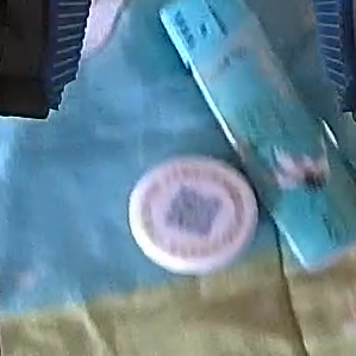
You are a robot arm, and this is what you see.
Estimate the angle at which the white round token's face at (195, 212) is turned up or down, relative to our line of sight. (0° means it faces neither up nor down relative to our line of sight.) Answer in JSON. {"direction": "up", "degrees": 3}
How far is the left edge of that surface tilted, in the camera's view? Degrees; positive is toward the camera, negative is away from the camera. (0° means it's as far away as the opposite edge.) 3
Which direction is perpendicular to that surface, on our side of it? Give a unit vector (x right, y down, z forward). x=0.03, y=-0.10, z=-1.00
